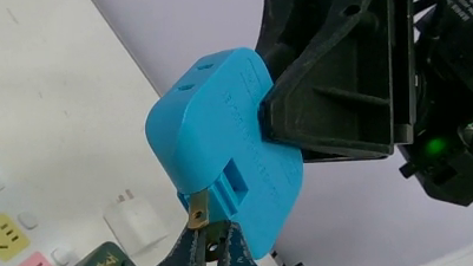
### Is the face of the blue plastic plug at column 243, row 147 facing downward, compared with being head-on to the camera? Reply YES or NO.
NO

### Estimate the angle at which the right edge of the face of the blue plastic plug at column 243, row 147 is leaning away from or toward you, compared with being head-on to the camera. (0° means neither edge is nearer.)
54° away

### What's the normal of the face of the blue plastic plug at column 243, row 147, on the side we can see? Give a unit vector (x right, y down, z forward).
[0.79, -0.13, -0.59]

